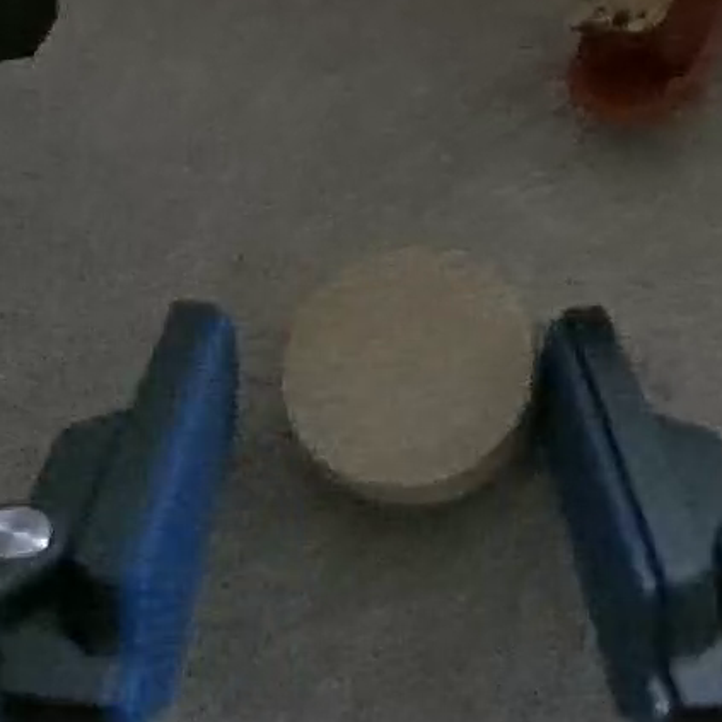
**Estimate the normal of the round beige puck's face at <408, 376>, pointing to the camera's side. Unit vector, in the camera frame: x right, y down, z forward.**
[-0.17, -0.33, -0.93]

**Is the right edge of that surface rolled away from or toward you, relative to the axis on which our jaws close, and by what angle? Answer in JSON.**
{"direction": "toward", "degrees": 9}

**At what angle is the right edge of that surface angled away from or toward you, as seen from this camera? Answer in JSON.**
{"direction": "toward", "degrees": 8}

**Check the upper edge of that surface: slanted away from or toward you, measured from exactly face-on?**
Away

